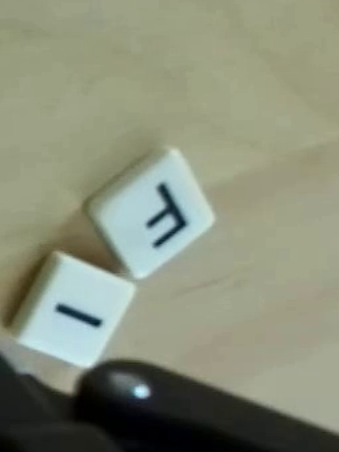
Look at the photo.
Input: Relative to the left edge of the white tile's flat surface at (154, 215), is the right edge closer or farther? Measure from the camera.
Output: Farther
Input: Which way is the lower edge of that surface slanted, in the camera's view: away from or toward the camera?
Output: Away from the camera
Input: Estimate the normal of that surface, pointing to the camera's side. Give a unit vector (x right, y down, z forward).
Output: x=0.55, y=0.27, z=-0.79
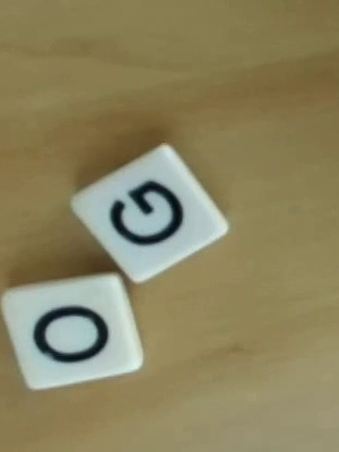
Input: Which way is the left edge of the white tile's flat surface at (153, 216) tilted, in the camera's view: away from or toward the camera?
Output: Away from the camera
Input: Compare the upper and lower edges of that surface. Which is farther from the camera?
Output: The lower edge
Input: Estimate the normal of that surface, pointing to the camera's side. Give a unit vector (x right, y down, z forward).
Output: x=-0.16, y=0.29, z=-0.94
